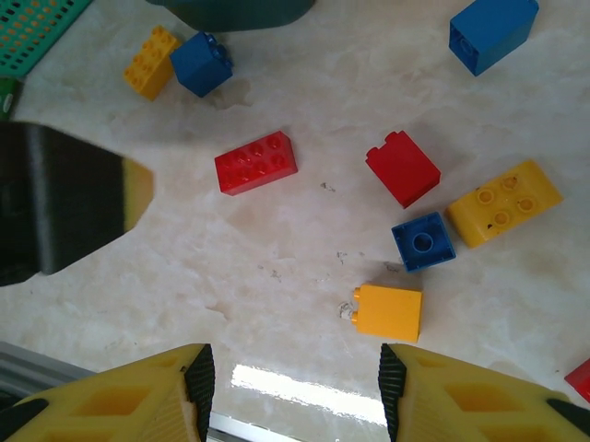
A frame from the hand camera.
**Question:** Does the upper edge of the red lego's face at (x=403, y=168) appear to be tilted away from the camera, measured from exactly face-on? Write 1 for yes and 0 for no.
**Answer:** 1

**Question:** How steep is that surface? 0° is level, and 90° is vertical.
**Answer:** 2°

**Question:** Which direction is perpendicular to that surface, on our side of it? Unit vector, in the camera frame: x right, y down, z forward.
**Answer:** x=-0.38, y=-0.09, z=-0.92

